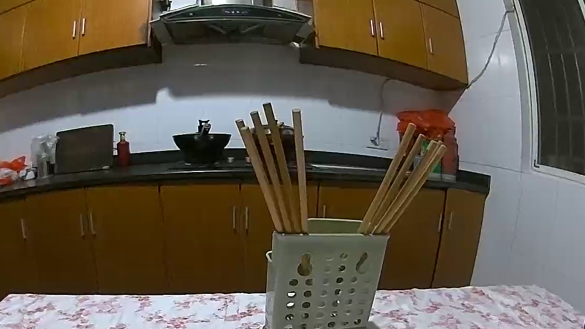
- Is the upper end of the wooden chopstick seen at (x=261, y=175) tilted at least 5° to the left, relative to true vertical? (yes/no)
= Yes.
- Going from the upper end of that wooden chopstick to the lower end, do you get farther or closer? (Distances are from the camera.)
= Farther.
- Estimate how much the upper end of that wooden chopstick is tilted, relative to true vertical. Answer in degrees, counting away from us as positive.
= -24
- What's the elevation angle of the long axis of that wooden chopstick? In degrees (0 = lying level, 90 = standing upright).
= 60°.
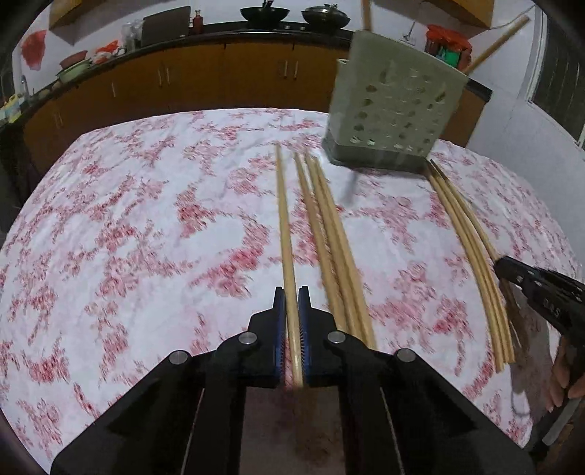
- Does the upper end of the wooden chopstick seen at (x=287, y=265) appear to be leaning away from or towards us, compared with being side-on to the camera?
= Away.
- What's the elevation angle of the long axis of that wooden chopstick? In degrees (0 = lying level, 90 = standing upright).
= 1°.
